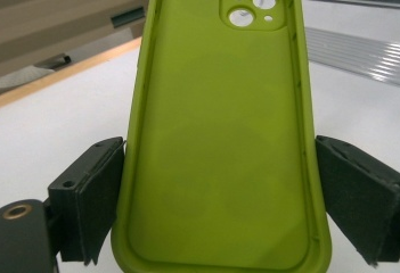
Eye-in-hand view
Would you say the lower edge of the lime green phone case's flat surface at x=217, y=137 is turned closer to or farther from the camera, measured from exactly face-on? Closer to the camera
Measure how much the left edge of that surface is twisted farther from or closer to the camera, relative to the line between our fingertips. 3 degrees farther from the camera
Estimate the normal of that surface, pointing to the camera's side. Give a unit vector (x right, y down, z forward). x=-0.03, y=-0.32, z=-0.95
